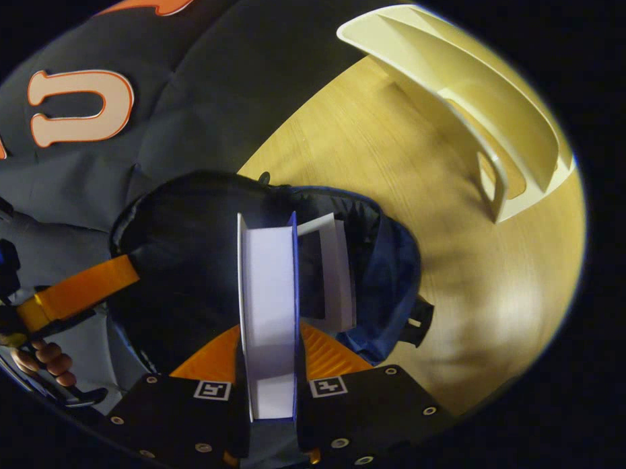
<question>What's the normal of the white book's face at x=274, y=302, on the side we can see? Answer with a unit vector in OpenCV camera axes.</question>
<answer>(0.19, -0.20, -0.96)</answer>
